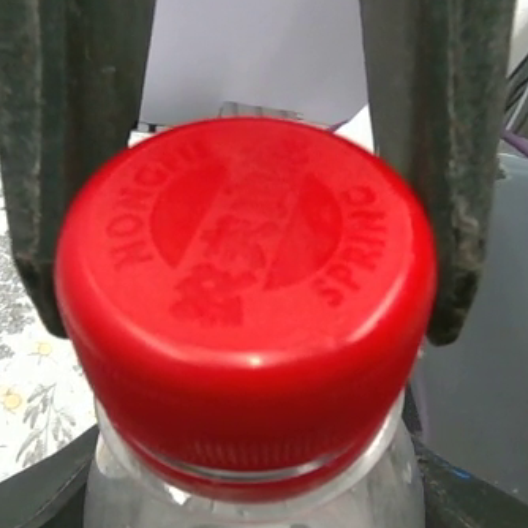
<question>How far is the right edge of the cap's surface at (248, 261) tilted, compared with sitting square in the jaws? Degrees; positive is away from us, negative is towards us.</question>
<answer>1</answer>
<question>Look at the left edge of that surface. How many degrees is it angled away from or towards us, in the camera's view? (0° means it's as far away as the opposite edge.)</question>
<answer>towards us by 1 deg</answer>
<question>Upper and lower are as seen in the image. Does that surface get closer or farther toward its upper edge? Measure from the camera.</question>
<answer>farther</answer>
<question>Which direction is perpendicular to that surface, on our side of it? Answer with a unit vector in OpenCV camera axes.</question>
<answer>(0.03, -0.62, -0.79)</answer>
